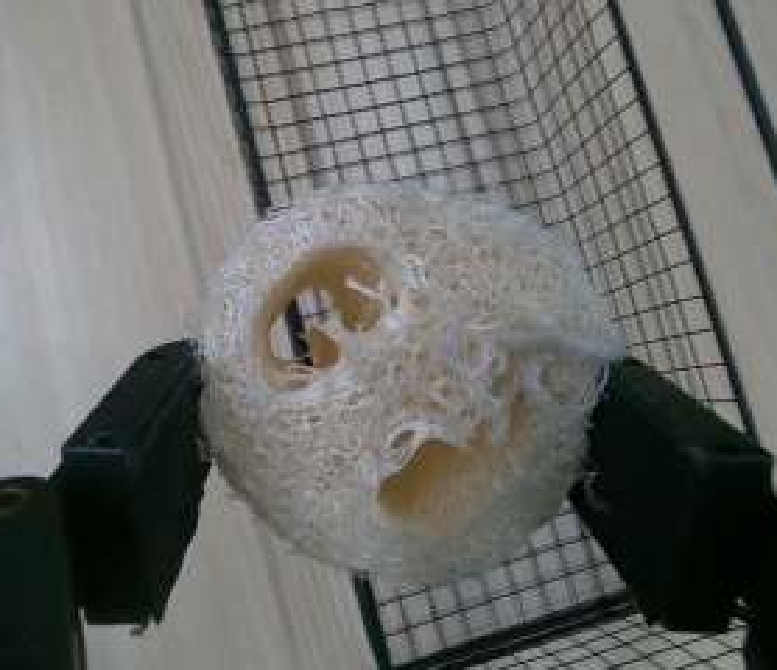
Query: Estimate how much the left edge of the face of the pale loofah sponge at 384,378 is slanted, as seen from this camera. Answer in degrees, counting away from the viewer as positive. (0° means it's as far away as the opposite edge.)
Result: 0
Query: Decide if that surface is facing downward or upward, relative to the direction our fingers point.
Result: up
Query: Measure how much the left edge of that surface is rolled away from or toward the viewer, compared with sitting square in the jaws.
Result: away by 6°
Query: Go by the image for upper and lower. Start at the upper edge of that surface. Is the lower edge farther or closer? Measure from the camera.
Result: farther
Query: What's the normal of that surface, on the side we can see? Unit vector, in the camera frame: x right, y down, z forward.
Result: x=0.01, y=0.09, z=-1.00
